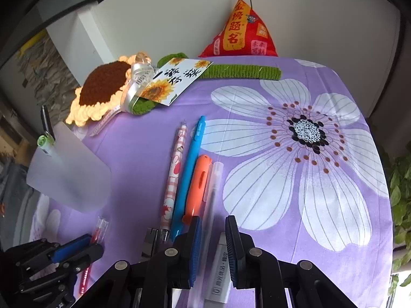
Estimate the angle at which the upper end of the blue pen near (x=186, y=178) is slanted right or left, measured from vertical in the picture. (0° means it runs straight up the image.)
14 deg right.

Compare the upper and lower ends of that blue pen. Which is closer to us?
The lower end.

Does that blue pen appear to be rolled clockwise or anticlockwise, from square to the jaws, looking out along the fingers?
Clockwise.

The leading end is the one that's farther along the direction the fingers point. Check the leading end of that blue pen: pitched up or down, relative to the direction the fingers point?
Up.

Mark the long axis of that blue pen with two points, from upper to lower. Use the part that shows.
(x=203, y=116) and (x=172, y=241)

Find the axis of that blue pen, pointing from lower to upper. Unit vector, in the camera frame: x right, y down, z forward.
x=0.18, y=-0.83, z=0.53

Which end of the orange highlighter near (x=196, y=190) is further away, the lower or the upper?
The upper end.

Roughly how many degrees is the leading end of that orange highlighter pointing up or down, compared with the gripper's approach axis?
54 deg up.

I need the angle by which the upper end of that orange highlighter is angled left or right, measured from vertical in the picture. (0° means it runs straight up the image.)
13 deg right.

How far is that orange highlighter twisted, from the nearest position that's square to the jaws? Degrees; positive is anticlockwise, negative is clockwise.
-14

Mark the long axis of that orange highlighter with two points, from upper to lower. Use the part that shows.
(x=205, y=155) and (x=188, y=225)

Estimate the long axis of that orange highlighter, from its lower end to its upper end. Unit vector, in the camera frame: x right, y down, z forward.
x=0.21, y=-0.86, z=0.47

